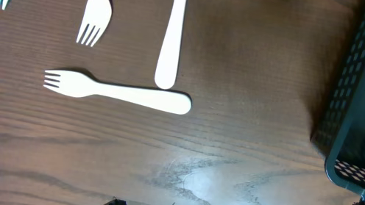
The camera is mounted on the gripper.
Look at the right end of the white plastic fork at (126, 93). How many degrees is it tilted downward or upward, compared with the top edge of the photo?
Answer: down by 10 degrees
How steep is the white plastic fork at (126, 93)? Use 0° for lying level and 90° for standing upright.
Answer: 1 degree
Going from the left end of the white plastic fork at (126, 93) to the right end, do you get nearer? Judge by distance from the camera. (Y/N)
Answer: Y
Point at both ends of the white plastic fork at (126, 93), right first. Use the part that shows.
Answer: (191, 104) and (44, 79)
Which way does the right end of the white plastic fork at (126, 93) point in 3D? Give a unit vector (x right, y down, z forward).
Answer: [0.97, 0.16, -0.16]
